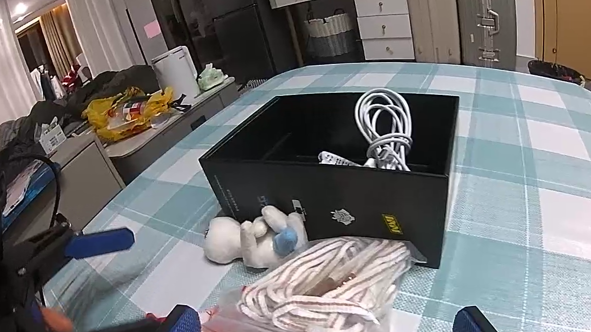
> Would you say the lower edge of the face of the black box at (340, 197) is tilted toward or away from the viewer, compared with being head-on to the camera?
Away.
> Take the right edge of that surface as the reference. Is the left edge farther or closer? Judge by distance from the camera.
Farther.
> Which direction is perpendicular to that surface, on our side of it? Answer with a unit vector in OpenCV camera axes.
x=-0.45, y=0.55, z=-0.70
